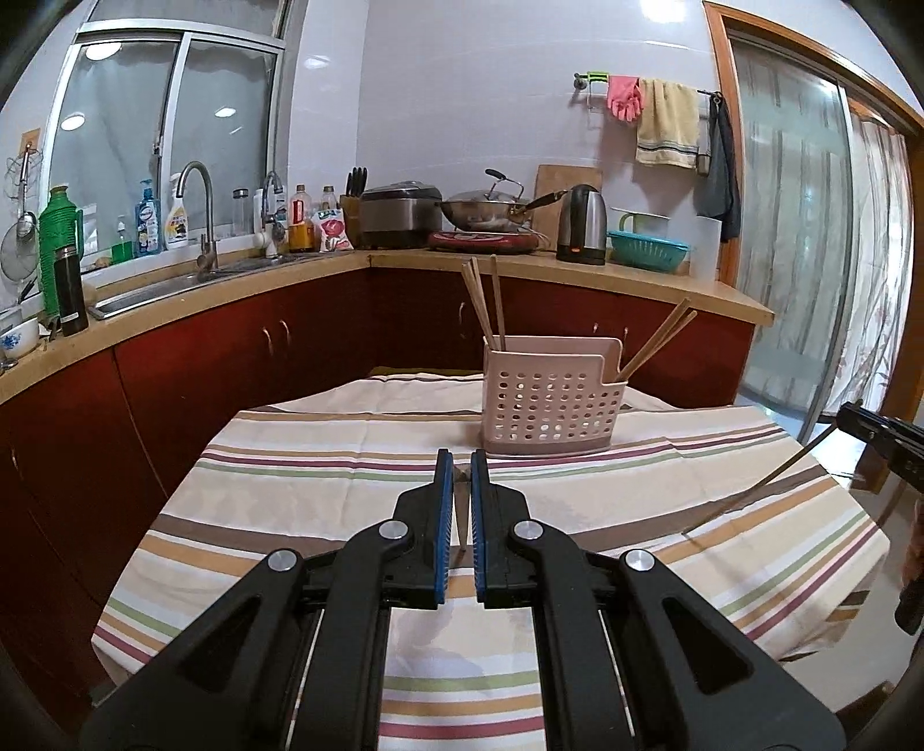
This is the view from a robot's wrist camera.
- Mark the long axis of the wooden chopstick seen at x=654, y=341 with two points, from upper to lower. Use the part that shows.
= x=689, y=299 and x=617, y=382
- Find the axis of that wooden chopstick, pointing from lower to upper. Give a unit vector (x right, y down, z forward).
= [0.44, -0.68, -0.58]
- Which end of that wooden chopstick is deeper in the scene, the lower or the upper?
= lower
